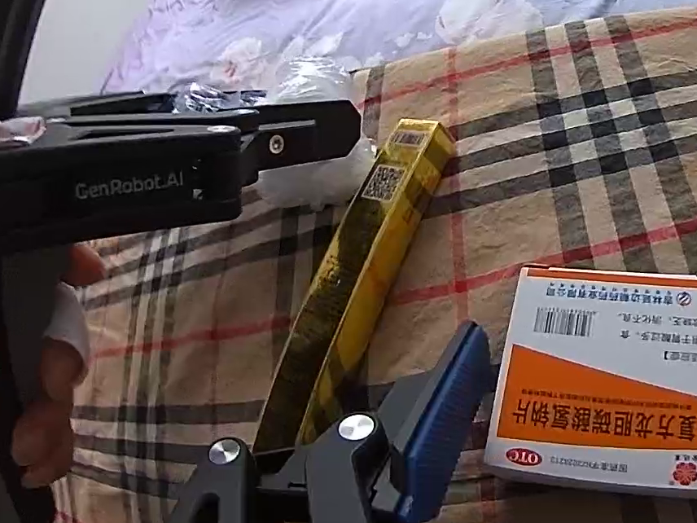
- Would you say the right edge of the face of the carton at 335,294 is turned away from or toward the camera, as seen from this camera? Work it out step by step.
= Normal (right, down, forward): (-0.51, -0.43, -0.75)
Result: toward the camera
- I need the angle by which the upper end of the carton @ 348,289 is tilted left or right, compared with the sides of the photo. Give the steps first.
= Ends: upper 436,120; lower 281,466
Result: 24° right
